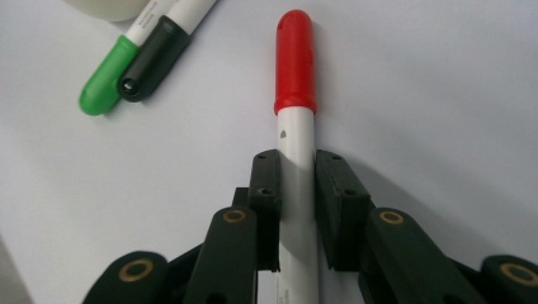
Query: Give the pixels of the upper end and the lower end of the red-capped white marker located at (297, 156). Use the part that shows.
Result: (296, 10) and (298, 303)
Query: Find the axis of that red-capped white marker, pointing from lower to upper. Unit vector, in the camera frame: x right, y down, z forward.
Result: x=0.01, y=-0.98, z=0.19
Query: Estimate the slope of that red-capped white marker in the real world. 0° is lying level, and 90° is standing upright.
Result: 1°
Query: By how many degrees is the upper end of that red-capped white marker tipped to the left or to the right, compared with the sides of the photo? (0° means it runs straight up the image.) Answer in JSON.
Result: {"direction": "left", "degrees": 1}
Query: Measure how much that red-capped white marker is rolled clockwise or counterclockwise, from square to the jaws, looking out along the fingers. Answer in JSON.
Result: {"direction": "none", "degrees": 0}
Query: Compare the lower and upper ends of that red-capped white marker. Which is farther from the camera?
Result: The upper end
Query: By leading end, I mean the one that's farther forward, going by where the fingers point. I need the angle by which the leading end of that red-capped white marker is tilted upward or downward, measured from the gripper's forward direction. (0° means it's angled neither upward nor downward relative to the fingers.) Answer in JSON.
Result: {"direction": "up", "degrees": 61}
